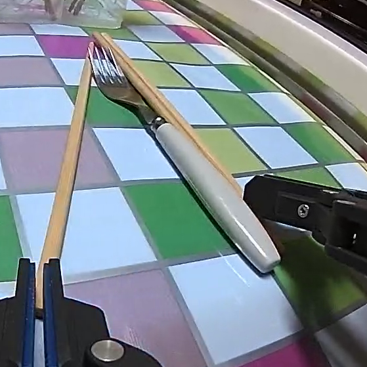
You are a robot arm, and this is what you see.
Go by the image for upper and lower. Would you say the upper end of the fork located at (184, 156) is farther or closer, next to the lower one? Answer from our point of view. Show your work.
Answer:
Ends: upper (84, 51); lower (275, 267)
Axis, lower to upper (right, down, forward): [-0.50, -0.61, 0.62]
Result: Farther
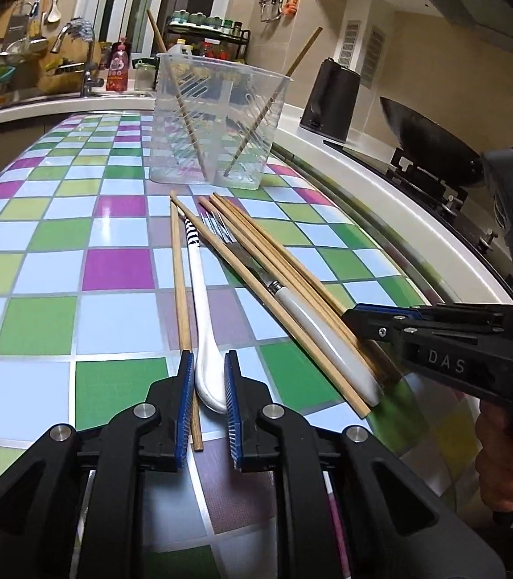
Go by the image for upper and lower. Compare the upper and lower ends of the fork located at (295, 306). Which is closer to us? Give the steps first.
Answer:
Ends: upper (202, 215); lower (381, 401)
Axis, lower to upper (right, down, forward): [-0.58, -0.62, 0.53]
Result: Lower
